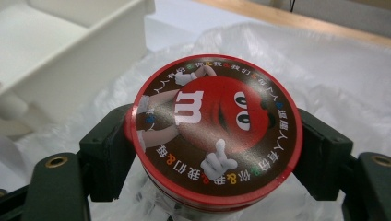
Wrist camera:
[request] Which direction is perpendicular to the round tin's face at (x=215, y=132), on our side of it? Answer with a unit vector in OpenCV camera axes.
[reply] x=0.05, y=-0.51, z=-0.86
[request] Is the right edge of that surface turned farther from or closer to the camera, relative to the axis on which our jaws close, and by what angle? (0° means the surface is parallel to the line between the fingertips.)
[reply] 2 deg farther
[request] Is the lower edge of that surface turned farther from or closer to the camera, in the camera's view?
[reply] closer
